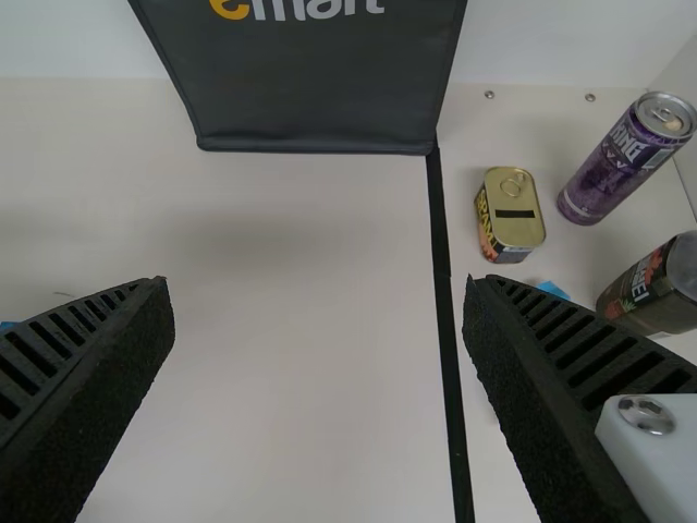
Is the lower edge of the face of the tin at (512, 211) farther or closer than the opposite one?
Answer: closer
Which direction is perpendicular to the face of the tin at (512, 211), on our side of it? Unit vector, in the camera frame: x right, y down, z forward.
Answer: [0.01, -0.43, -0.90]
